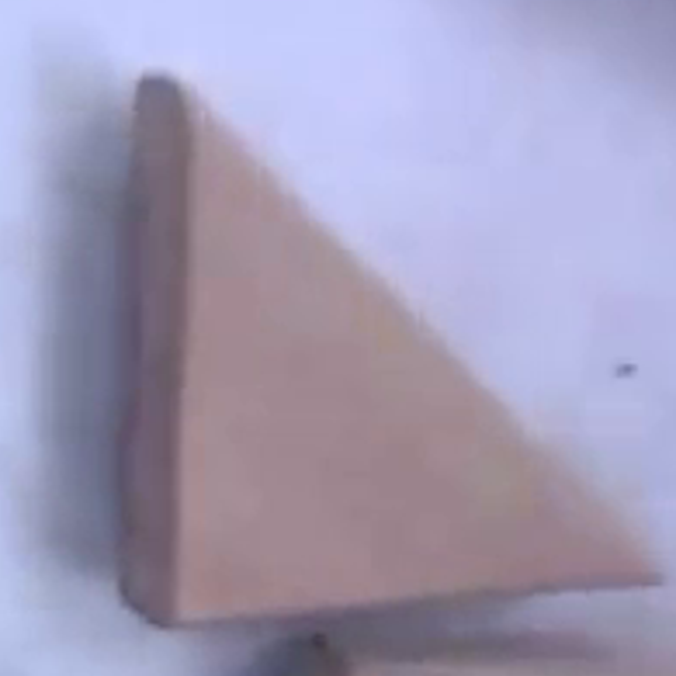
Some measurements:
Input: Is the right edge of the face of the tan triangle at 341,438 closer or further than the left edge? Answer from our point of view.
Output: further
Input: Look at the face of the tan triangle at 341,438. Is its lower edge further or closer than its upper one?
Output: further
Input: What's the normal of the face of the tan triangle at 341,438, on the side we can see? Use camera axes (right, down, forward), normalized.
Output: (0.46, 0.13, -0.88)
